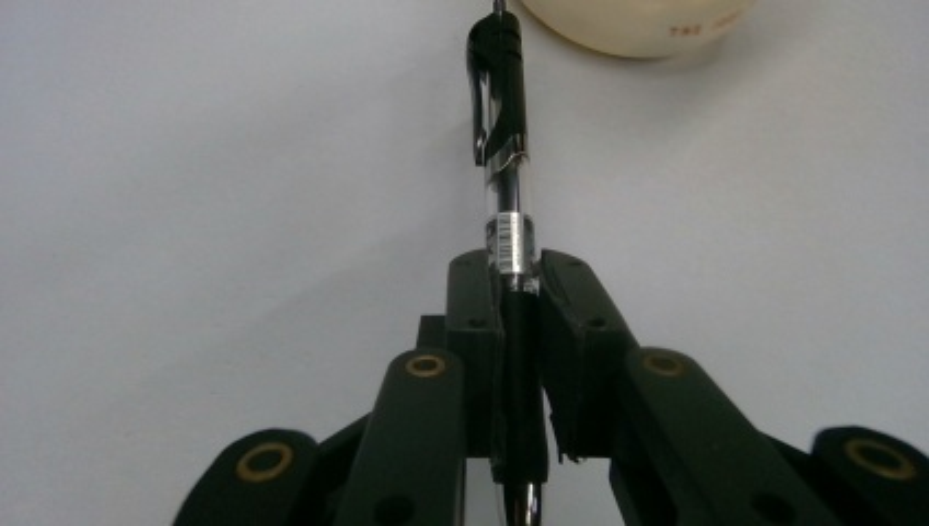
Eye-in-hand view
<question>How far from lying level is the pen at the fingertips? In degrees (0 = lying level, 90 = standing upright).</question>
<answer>1°.</answer>
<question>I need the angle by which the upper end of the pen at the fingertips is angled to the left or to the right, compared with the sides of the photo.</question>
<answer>4° to the left.</answer>
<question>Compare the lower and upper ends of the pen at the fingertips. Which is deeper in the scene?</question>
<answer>The upper end.</answer>
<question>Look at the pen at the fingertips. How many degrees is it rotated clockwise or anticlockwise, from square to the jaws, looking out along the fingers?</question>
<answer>3° anticlockwise.</answer>
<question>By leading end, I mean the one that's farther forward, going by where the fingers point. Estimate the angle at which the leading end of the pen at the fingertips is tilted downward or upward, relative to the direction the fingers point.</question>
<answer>50° upward.</answer>
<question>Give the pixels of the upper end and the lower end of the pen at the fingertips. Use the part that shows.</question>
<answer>(490, 1) and (530, 525)</answer>
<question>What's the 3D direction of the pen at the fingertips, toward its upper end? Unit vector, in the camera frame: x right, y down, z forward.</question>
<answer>[-0.03, -0.93, 0.38]</answer>
